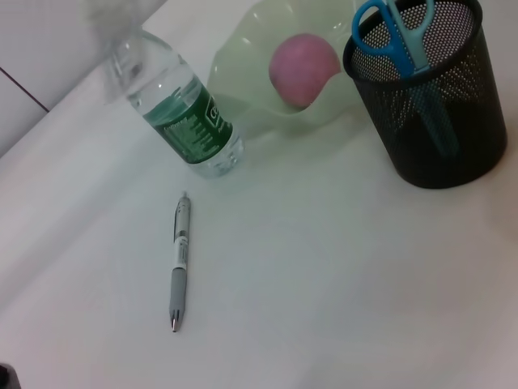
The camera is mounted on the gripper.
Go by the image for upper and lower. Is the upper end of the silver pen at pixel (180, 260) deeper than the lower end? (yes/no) Yes
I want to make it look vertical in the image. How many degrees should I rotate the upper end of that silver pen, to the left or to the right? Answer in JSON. {"turn": "left", "degrees": 3}
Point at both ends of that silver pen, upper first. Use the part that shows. (183, 192) and (176, 331)
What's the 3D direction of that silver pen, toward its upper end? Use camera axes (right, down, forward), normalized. [-0.07, -0.71, 0.70]
